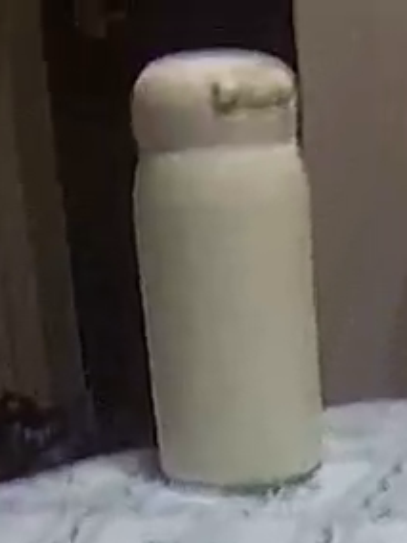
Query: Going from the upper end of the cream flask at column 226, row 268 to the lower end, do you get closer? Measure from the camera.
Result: no
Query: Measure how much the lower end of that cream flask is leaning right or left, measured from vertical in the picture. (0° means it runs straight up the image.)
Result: right by 6 deg
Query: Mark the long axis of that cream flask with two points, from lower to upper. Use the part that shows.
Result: column 250, row 490 and column 201, row 51
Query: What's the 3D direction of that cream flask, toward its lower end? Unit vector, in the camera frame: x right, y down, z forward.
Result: x=0.11, y=0.98, z=0.16
